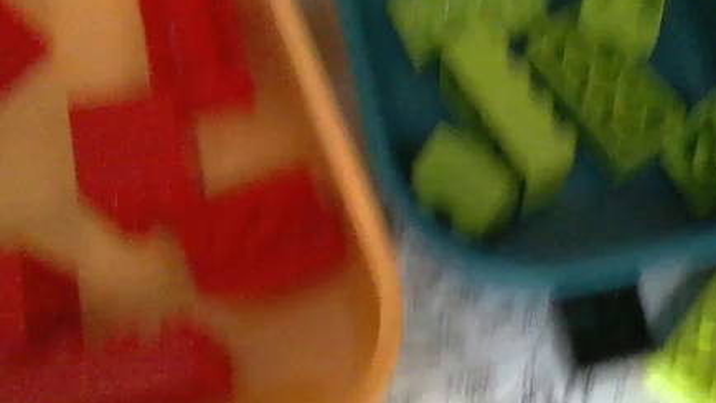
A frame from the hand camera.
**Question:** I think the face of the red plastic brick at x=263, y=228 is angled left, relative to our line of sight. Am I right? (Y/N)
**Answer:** Y

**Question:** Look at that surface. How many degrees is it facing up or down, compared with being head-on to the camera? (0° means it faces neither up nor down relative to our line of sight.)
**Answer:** up by 15 degrees

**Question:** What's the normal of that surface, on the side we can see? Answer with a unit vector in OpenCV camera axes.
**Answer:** x=-0.10, y=-0.29, z=-0.95

